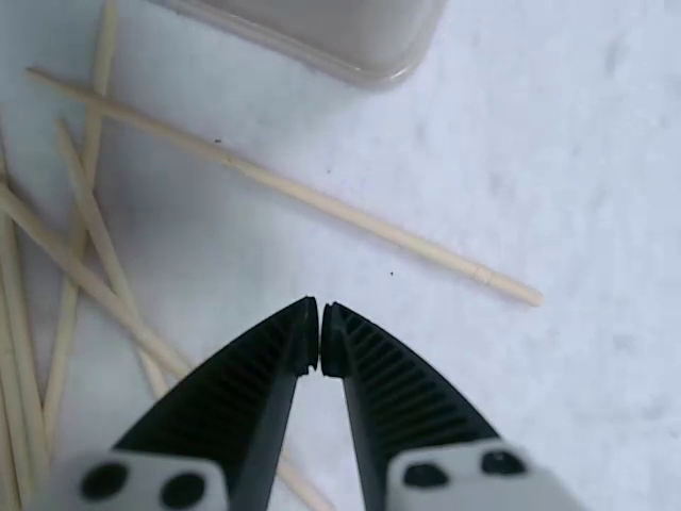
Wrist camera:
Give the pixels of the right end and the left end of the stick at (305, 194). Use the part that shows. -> (543, 301) and (27, 70)
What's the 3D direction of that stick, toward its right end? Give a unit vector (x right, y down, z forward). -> (0.91, 0.41, -0.04)
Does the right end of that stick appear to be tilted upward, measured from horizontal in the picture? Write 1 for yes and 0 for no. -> 0
